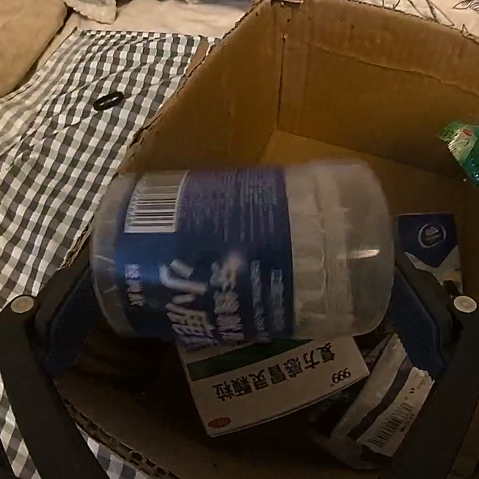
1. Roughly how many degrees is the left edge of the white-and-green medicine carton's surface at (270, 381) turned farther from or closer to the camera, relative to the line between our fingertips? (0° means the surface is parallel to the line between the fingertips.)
0°.
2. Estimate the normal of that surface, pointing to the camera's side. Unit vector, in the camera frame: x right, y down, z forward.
[0.00, -0.38, -0.92]
